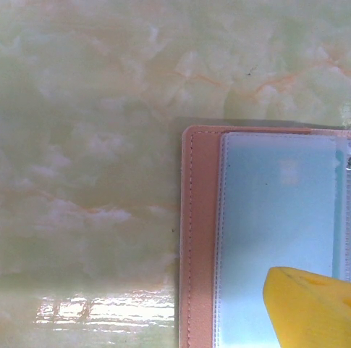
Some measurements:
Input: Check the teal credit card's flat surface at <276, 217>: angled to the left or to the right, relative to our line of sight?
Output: Right.
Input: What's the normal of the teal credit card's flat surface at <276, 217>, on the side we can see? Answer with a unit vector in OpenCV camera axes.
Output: [0.27, 0.04, -0.96]
